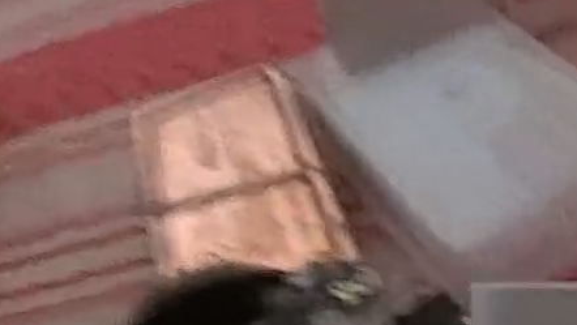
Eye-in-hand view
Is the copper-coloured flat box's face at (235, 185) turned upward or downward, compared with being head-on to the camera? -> Upward
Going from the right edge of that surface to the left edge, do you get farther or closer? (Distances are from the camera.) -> Farther
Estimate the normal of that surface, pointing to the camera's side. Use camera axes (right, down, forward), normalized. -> x=-0.25, y=-0.70, z=-0.67
